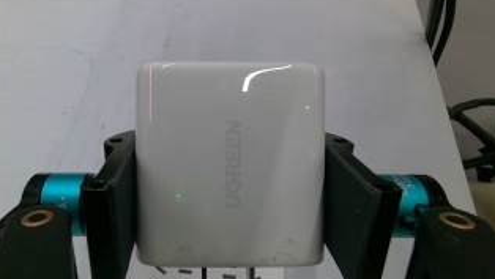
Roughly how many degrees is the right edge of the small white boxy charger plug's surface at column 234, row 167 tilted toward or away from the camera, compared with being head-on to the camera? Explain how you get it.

Normal (right, down, forward): [0.13, 0.03, -0.99]
Result: Away by 5°.

